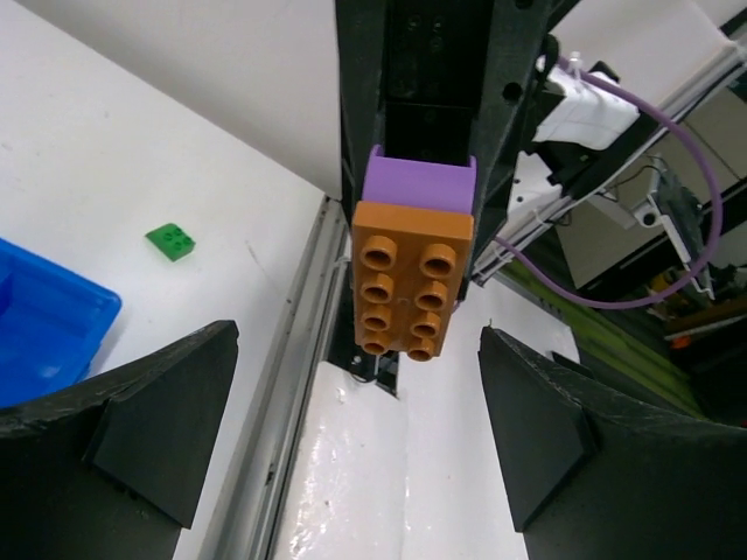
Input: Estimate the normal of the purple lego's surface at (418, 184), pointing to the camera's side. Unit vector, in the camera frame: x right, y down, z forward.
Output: x=-0.04, y=-0.34, z=-0.94
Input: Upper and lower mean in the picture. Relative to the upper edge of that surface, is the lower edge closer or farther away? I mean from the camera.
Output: closer
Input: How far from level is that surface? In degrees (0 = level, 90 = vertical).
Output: 43°
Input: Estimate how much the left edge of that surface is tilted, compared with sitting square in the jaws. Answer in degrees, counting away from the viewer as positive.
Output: 2
